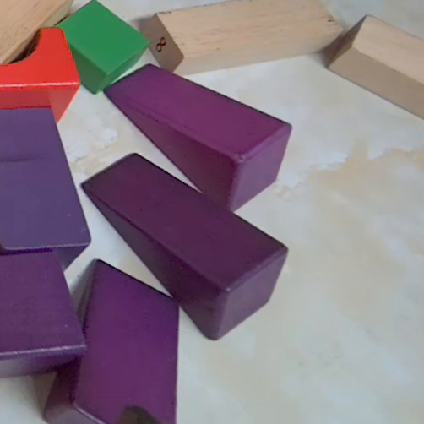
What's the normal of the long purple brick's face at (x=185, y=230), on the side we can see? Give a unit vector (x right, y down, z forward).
[0.14, -0.63, -0.76]
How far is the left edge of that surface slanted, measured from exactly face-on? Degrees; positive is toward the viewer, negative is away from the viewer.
9
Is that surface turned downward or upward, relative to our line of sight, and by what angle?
38 deg up
